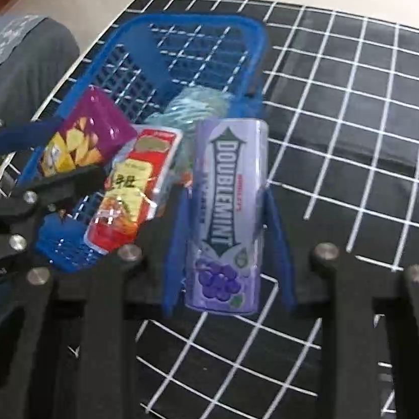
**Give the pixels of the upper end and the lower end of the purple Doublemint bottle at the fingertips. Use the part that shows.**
x=232, y=117 and x=221, y=315

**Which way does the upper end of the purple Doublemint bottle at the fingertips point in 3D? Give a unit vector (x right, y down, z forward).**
x=0.06, y=-1.00, z=-0.05

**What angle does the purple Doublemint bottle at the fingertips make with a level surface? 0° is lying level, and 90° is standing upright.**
19 degrees

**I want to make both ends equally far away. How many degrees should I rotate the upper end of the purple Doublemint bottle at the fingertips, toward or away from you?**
Turn it 5 degrees away from me

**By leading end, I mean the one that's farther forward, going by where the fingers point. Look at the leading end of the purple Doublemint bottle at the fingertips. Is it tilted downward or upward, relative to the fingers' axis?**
Up

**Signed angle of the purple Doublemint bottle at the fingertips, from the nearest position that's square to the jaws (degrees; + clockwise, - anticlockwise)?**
3

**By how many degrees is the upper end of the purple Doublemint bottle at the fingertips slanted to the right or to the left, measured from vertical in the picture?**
3 degrees right

